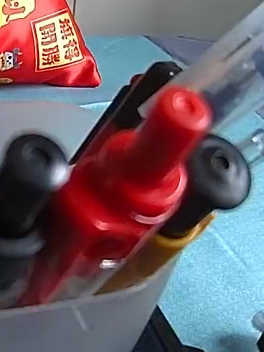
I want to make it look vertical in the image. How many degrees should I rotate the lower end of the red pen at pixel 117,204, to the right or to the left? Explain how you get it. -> Ends: lower 29,311; upper 200,94
Result: turn it 38 degrees right
